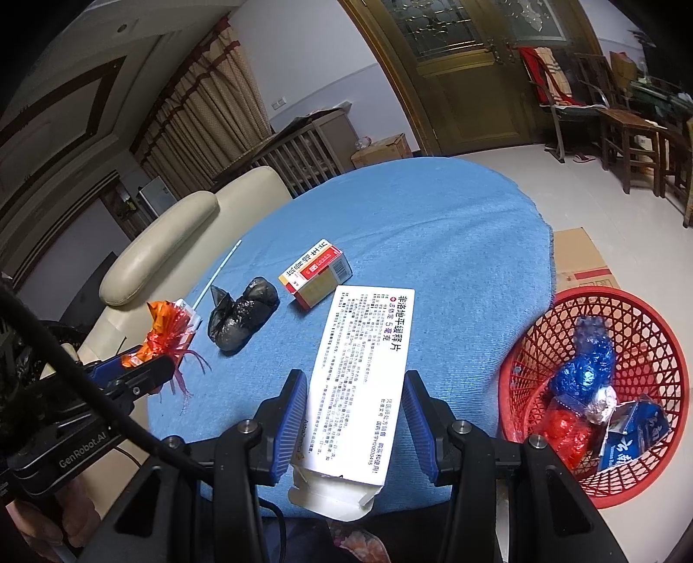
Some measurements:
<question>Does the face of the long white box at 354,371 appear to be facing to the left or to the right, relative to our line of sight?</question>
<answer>left</answer>
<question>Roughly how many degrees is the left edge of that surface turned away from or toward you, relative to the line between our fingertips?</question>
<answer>13 degrees away</answer>
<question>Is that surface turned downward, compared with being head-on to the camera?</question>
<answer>no</answer>
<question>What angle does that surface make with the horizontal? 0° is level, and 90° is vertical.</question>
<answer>18 degrees</answer>
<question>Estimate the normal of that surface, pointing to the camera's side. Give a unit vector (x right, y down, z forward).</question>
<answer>[-0.23, -0.63, -0.74]</answer>
